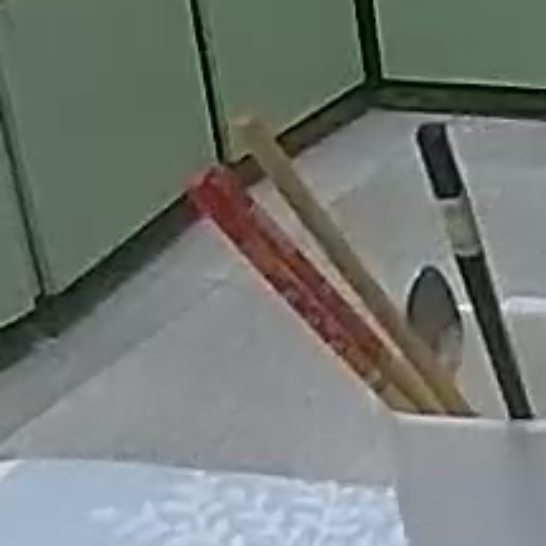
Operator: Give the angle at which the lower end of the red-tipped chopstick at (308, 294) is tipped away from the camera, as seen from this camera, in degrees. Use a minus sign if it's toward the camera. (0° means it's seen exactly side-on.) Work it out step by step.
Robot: Ends: lower (419, 415); upper (199, 173)
Axis, upper to lower (right, down, forward): x=0.59, y=0.65, z=0.48
Result: 31
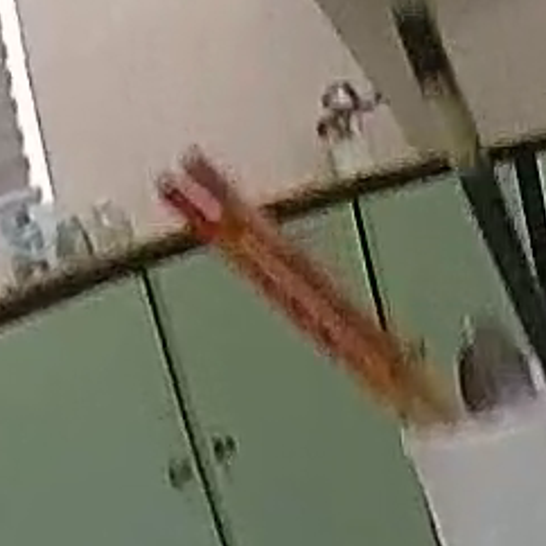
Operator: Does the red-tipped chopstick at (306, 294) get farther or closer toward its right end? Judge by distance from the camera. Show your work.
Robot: Ends: right (442, 423); left (170, 170)
Axis, left to right (right, down, forward): x=0.72, y=0.69, z=0.12
Result: farther
